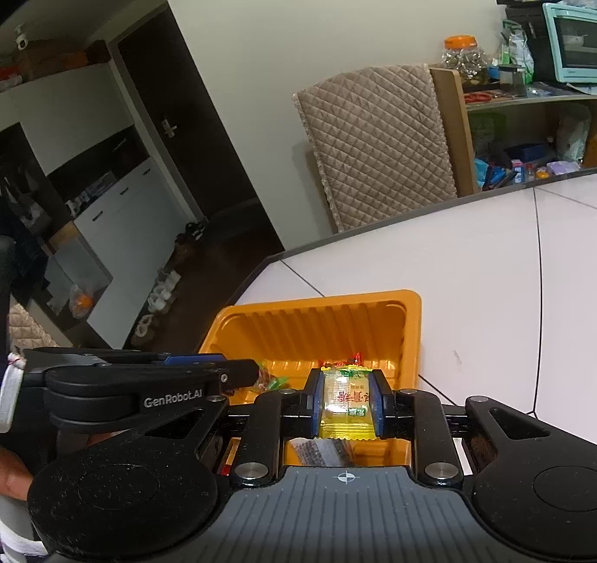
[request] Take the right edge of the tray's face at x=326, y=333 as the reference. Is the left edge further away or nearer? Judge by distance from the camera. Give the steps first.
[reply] Normal (right, down, forward): [-0.37, 0.46, -0.81]
Result: Further away
